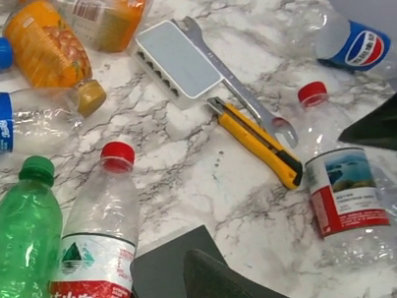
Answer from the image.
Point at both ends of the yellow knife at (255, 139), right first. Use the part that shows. (304, 181) and (209, 99)
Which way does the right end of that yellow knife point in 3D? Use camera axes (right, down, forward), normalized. x=0.74, y=0.67, z=0.02
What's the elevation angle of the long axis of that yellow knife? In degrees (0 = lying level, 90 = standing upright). 2°
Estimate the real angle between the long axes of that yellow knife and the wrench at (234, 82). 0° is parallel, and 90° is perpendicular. 10°
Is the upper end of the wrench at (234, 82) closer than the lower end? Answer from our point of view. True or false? false
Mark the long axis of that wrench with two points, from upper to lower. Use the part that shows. (176, 16) and (292, 148)
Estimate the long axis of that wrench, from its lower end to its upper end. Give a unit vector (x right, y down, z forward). x=-0.63, y=-0.77, z=0.08
